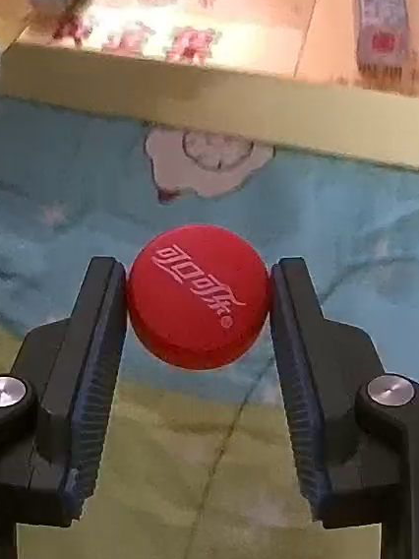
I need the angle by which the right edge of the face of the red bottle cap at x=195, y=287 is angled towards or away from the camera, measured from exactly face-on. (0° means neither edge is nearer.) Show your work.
Normal (right, down, forward): x=0.07, y=-0.38, z=-0.92
Result: Away by 3°
